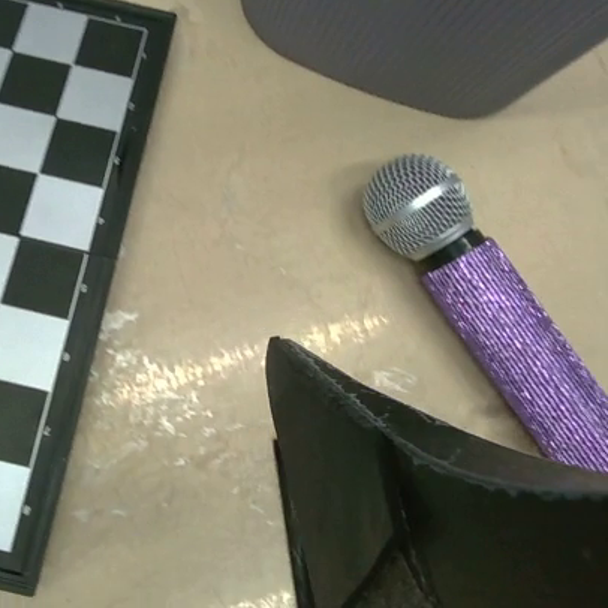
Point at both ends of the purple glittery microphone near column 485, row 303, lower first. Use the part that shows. column 607, row 472 and column 386, row 164
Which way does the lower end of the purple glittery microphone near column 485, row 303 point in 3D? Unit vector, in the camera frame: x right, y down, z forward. (0.54, 0.84, 0.09)
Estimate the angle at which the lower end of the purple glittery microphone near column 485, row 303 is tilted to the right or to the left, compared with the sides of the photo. to the right by 36°
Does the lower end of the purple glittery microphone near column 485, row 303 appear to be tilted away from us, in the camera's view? yes
